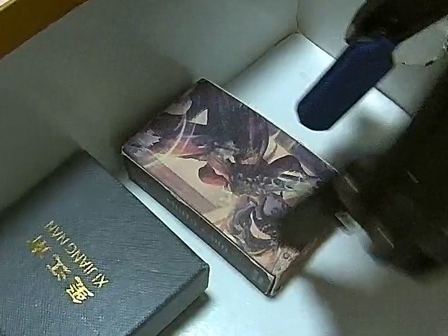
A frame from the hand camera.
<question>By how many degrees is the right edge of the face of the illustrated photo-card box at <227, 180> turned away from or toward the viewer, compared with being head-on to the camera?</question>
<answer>0 degrees</answer>
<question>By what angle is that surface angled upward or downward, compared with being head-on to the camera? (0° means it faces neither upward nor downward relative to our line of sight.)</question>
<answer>28 degrees upward</answer>
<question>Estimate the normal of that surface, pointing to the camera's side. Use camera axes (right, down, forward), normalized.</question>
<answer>x=0.00, y=-0.49, z=-0.87</answer>
